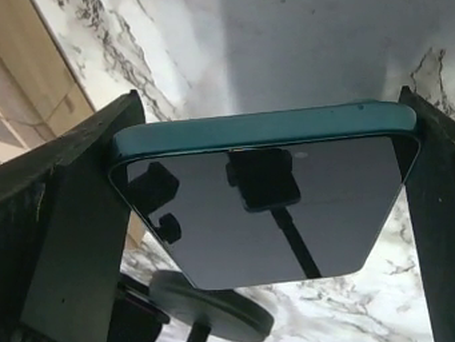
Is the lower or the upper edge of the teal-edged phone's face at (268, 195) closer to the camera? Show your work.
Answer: Normal (right, down, forward): [0.02, 0.91, -0.41]
Result: The upper edge
